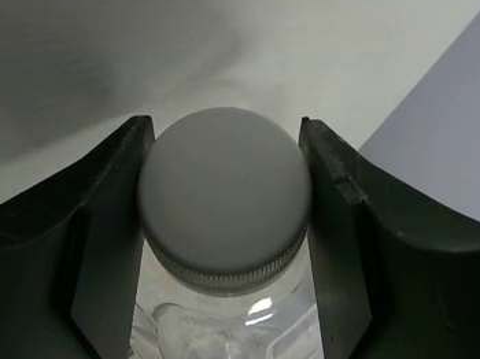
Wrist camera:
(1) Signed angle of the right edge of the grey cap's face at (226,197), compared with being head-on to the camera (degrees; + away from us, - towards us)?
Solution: 2
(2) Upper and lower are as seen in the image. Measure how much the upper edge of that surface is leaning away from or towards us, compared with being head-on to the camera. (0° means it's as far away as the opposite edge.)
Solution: 22° away
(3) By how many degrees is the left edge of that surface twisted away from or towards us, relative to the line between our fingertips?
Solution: 3° towards
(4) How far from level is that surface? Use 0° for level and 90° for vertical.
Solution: 88°
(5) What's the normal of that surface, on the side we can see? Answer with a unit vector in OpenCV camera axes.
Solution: (0.05, -0.40, -0.92)
